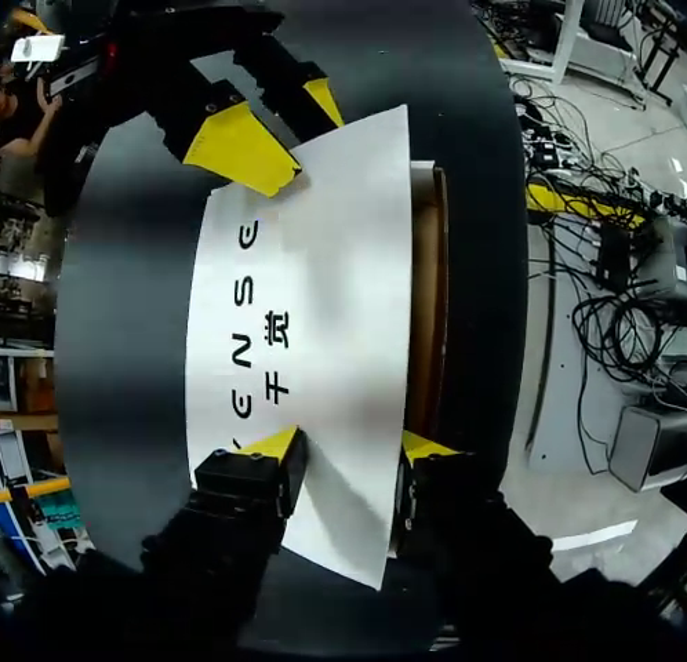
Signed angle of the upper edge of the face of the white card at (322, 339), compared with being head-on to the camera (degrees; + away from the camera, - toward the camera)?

0

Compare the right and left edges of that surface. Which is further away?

The left edge.

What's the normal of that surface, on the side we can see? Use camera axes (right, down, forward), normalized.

x=-0.54, y=-0.02, z=-0.84

